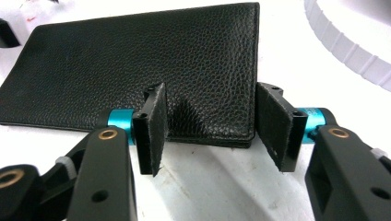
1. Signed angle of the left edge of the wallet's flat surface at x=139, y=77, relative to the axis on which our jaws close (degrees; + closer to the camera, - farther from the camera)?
-14
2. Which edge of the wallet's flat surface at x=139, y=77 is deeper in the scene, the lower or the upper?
upper
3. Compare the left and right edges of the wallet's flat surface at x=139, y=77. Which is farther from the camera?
left
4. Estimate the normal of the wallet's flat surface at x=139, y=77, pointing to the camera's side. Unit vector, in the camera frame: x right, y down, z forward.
x=-0.24, y=-0.42, z=-0.87
